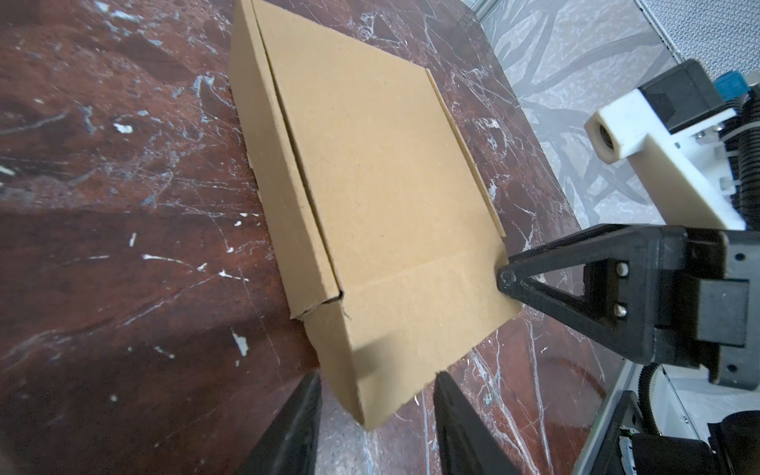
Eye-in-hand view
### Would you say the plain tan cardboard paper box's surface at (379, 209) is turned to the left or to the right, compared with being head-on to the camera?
To the right.

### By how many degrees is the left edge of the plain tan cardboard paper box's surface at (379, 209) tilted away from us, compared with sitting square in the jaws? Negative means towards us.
-34

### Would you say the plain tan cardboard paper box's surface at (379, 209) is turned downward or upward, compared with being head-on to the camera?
Upward.

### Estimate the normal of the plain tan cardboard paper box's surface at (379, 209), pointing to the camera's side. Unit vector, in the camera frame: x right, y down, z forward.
(0.57, -0.36, -0.74)

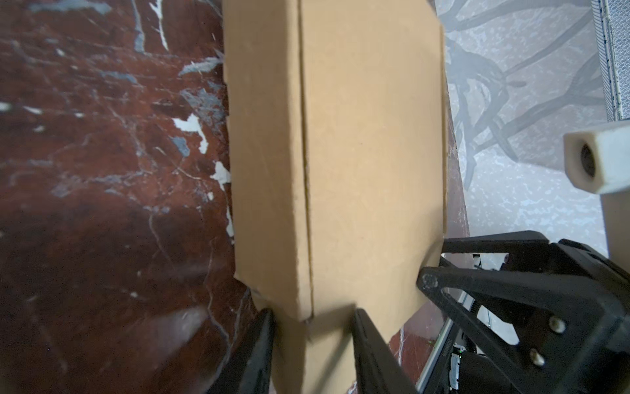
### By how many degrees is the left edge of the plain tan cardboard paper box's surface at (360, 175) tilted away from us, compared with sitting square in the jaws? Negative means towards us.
-44

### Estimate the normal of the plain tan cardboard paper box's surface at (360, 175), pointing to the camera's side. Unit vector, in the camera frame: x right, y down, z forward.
(0.71, 0.04, -0.70)

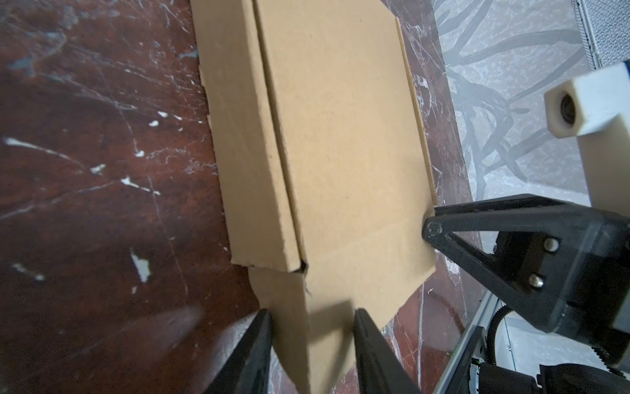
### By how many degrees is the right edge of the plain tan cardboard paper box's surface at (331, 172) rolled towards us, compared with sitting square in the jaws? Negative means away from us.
-43

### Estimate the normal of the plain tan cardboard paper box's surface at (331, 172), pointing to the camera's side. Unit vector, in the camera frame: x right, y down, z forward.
(0.69, -0.15, -0.71)

